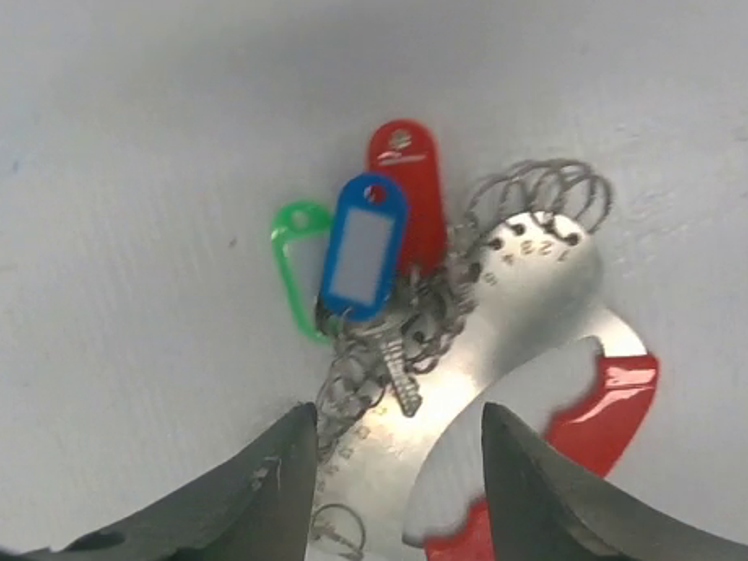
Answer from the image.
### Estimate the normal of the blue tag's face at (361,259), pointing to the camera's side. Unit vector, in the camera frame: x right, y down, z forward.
(-0.18, 0.30, -0.94)

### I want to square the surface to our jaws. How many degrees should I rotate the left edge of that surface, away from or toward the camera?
Turn it 7 degrees toward the camera

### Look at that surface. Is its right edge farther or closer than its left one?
Closer

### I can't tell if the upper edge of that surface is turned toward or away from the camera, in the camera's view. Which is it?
Toward

